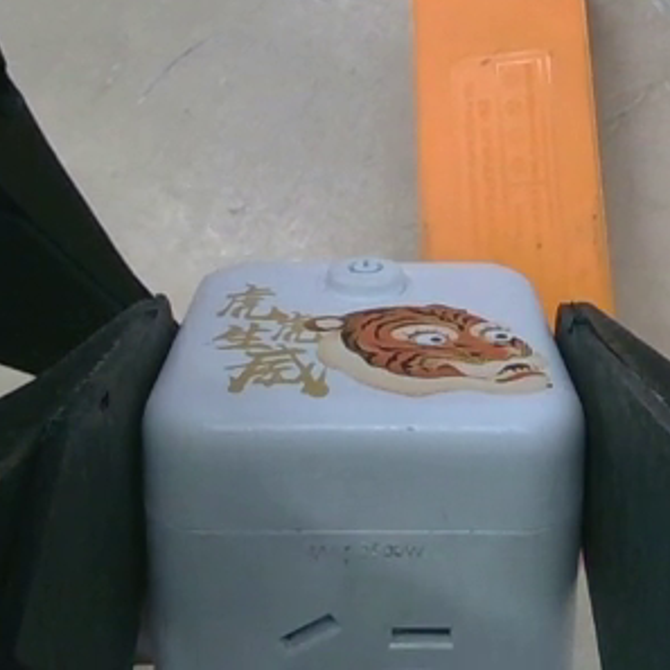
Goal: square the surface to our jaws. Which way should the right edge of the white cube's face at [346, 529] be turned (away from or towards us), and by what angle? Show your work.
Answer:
Normal (right, down, forward): x=-0.04, y=0.36, z=-0.93
Line between the fingertips: x=1.00, y=0.00, z=-0.04
Result: 0°
